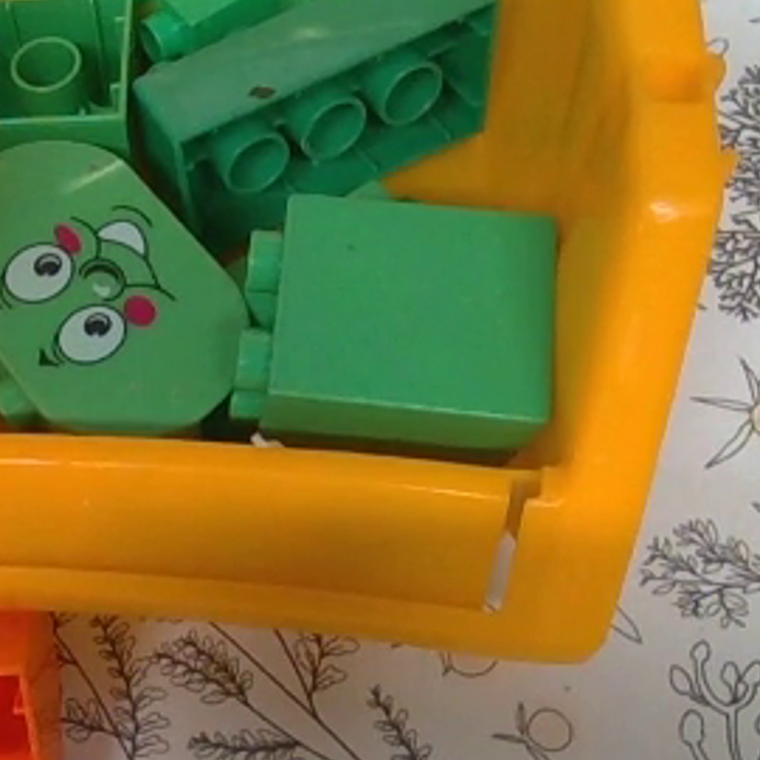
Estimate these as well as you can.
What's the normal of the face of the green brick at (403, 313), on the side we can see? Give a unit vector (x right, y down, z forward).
(0.14, -0.34, -0.93)

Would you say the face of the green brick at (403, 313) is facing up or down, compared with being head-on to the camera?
Up

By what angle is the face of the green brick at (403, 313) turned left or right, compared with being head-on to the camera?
Right by 10°

